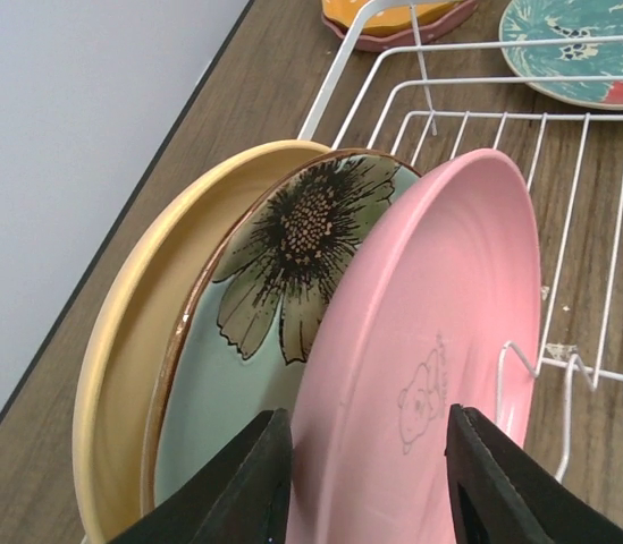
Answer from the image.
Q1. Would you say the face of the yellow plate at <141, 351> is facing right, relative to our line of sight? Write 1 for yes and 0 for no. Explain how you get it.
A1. Normal (right, down, forward): [0.76, 0.06, -0.64]
Result: 1

